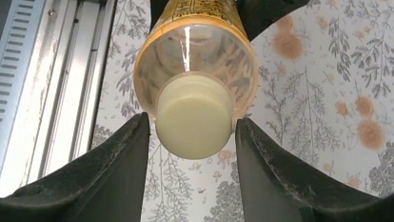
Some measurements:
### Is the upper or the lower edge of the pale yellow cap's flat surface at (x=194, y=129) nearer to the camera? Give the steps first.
Normal (right, down, forward): [0.00, 0.43, -0.90]
Result: The upper edge

